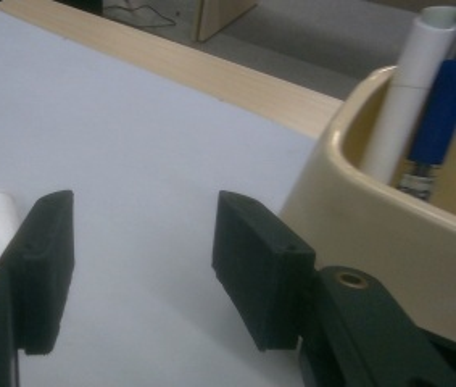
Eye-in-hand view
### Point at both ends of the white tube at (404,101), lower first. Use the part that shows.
(375,181) and (441,6)

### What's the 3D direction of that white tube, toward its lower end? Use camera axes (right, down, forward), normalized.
[-0.20, 0.94, 0.27]

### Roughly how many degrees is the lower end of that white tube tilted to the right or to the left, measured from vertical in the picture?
21° left

